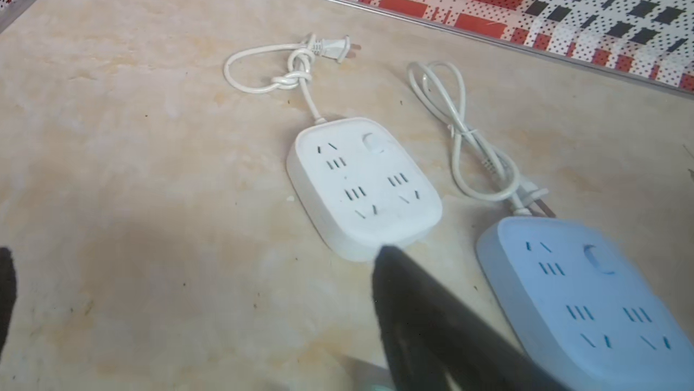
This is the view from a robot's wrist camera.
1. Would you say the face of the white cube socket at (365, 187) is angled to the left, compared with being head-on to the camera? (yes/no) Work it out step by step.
Normal (right, down, forward): (0.40, -0.50, -0.77)
Result: No
